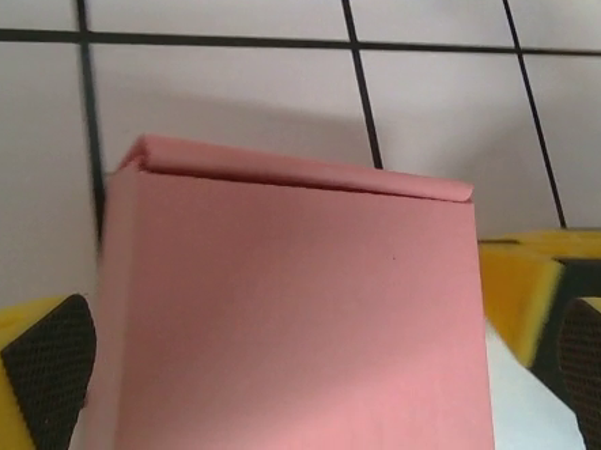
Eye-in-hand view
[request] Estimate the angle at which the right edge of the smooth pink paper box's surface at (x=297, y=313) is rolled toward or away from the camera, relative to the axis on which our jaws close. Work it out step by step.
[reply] Normal (right, down, forward): [0.49, -0.09, -0.87]
Line between the fingertips: [1.00, 0.00, -0.04]
Result: 32° away
